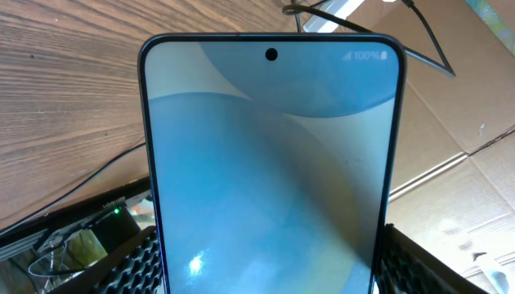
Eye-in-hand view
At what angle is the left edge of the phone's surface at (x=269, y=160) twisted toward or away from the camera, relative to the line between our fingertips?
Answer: 0 degrees
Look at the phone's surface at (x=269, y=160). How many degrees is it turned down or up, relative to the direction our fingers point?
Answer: 10 degrees up
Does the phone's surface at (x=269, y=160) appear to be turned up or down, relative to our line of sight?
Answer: Down
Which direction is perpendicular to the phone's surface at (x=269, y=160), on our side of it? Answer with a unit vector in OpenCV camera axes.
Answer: [-0.02, 0.28, -0.96]
